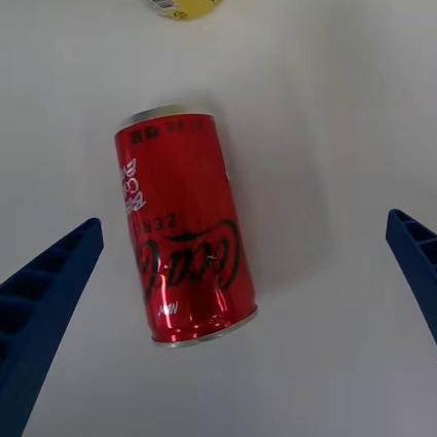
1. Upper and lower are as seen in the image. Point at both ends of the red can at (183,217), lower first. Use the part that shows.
(203,341) and (165,106)
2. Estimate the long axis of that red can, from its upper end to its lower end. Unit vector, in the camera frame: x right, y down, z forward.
x=0.19, y=0.98, z=0.02
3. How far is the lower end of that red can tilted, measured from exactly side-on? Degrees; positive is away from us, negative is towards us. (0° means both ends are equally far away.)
0
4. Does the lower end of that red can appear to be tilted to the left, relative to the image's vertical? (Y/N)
N
